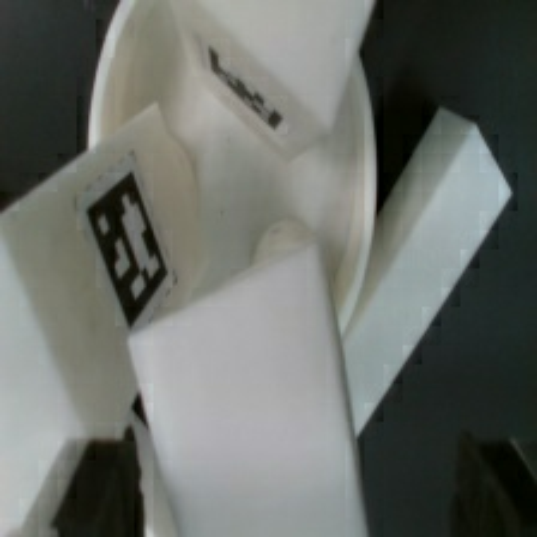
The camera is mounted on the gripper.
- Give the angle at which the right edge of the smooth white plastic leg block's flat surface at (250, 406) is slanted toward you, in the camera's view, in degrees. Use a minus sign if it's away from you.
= 5
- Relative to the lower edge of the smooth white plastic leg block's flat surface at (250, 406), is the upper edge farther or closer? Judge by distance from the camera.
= closer
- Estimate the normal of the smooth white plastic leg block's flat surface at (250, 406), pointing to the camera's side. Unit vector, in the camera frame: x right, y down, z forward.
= (-0.04, 0.30, -0.95)
